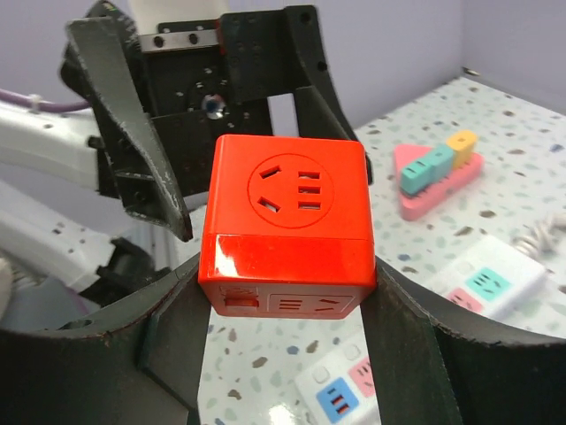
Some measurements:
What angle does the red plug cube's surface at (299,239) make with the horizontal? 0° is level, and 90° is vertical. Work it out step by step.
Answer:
Normal (right, down, forward): [0.05, -0.45, -0.89]
Up: [-0.32, -0.69, -0.65]
Result: 29 deg
